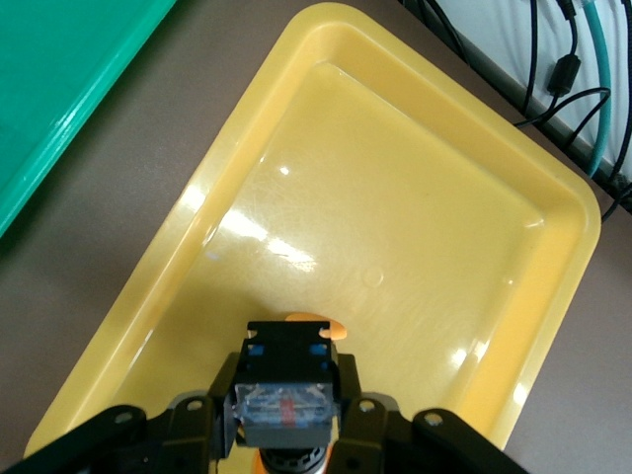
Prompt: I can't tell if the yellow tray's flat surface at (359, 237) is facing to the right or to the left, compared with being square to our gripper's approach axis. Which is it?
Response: To the right

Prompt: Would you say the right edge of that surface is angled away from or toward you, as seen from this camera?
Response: Away from me

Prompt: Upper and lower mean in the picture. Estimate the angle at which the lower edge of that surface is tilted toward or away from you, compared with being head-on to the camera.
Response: 1 deg toward me

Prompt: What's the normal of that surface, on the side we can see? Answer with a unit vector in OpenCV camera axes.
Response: (0.25, -0.01, -0.97)

